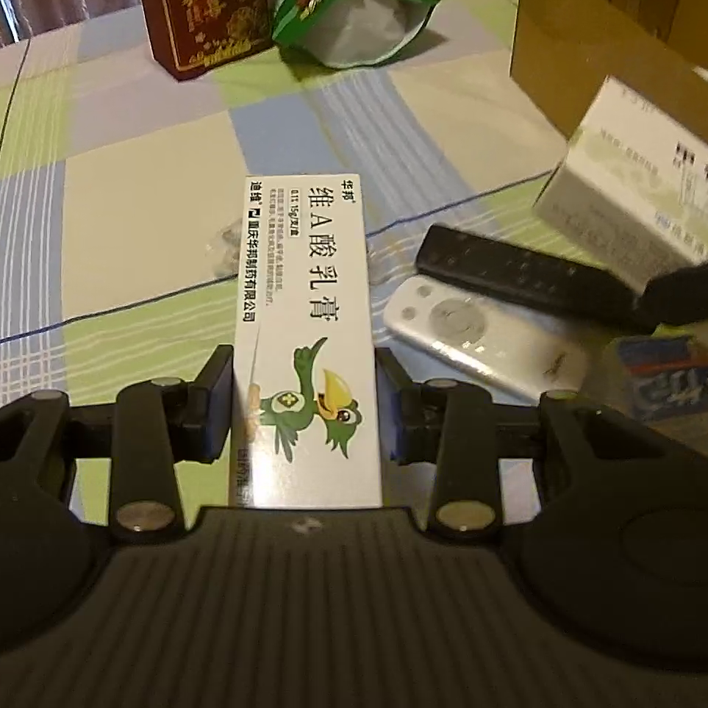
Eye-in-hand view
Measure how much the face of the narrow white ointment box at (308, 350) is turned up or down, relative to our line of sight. up by 22°
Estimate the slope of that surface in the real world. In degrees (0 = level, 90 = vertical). 8°
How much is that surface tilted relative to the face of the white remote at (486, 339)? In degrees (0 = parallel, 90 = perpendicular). 8°
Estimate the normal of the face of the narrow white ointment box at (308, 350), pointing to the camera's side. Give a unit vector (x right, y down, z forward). x=0.07, y=-0.37, z=-0.93
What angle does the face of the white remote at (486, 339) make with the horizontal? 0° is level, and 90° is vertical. 6°
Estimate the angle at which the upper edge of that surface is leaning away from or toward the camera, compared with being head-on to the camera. away by 27°
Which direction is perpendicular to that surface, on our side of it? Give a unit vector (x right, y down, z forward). x=-0.06, y=-0.43, z=-0.90
